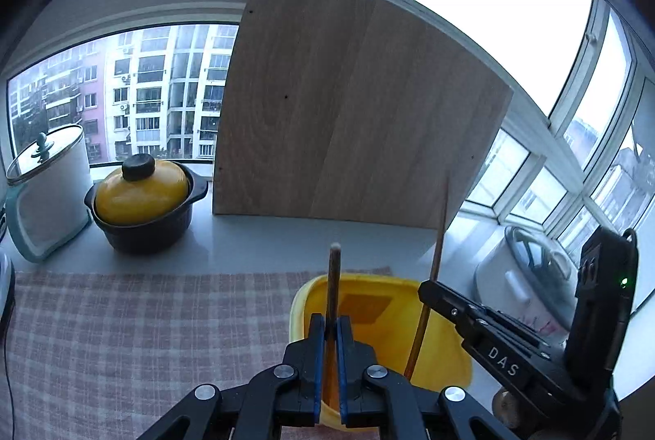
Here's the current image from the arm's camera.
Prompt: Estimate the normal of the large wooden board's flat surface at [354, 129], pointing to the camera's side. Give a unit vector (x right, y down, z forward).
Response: [0.32, 0.57, -0.76]

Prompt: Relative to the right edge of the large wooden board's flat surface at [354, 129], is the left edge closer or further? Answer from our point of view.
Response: Closer.

